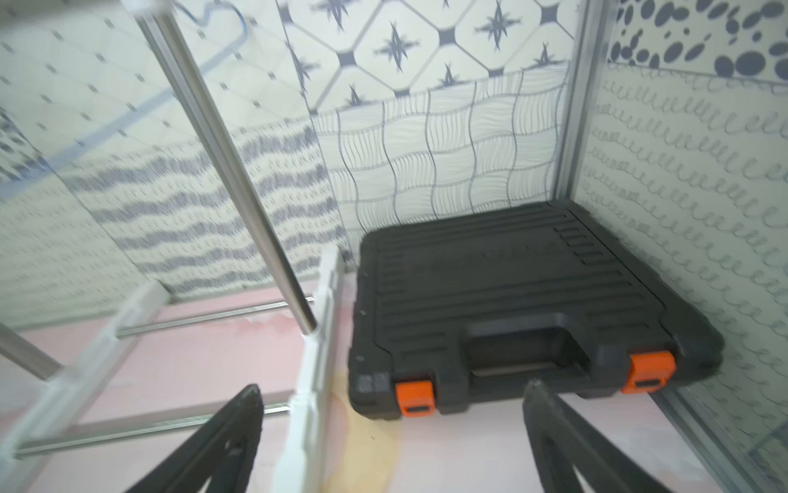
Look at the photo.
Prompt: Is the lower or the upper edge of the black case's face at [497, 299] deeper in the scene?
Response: the upper edge

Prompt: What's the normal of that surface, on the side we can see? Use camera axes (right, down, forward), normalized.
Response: [-0.15, -0.79, -0.59]

